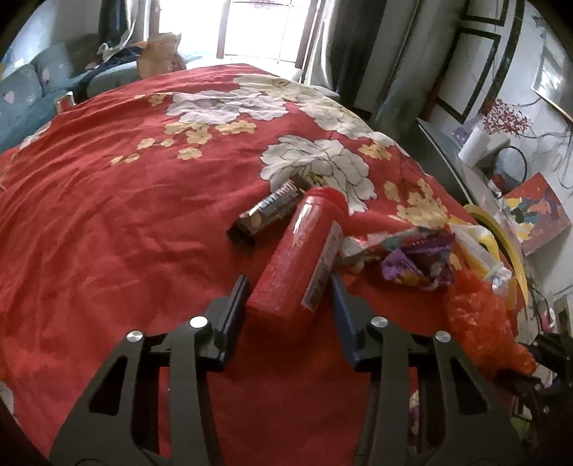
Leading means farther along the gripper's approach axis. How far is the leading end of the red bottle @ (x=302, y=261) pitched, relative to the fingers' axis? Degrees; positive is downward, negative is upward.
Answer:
-37
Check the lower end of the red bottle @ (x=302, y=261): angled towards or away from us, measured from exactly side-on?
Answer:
Towards.
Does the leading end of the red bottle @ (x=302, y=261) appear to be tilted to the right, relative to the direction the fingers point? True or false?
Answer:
True.
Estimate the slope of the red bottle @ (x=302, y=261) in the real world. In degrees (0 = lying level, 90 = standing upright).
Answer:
3°.
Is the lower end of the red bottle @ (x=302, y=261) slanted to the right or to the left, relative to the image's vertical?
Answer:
Left.
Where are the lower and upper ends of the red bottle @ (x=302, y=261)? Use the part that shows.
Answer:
(x=271, y=333) and (x=331, y=188)
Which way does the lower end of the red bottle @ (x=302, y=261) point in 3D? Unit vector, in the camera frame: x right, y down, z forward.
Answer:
[-0.37, 0.74, -0.56]
